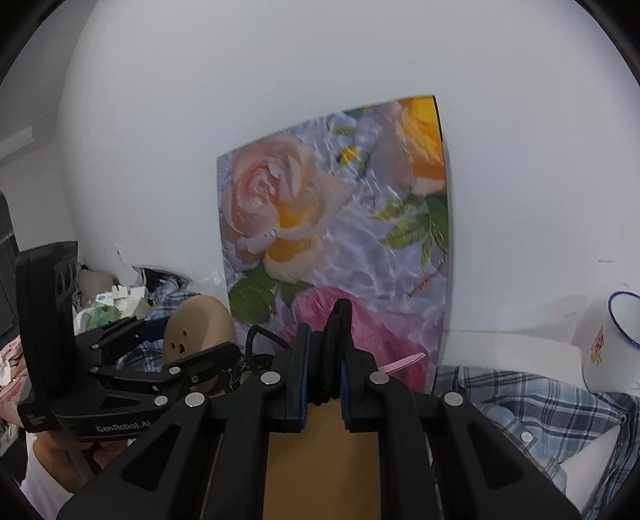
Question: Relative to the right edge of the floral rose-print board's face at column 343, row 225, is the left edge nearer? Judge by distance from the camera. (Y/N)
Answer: N

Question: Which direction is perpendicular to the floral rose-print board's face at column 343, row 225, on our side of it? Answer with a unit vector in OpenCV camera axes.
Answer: (-0.53, 0.17, -0.83)

